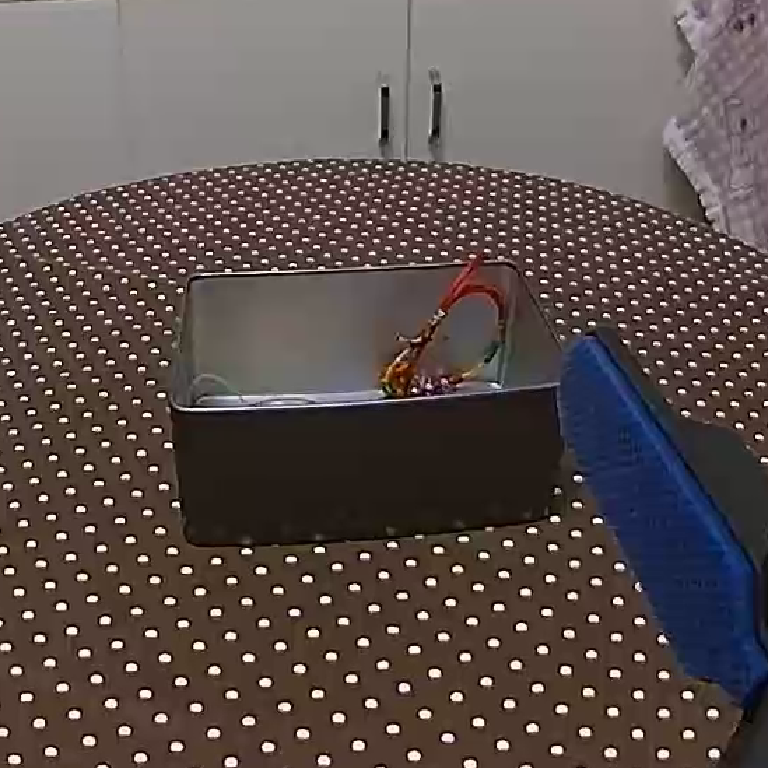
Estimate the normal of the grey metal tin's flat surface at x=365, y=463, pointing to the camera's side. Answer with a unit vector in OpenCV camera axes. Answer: (0.14, 0.59, -0.79)
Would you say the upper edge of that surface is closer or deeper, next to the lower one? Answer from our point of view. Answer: closer
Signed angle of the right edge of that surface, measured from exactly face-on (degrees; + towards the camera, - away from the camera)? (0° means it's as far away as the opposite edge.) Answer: -9
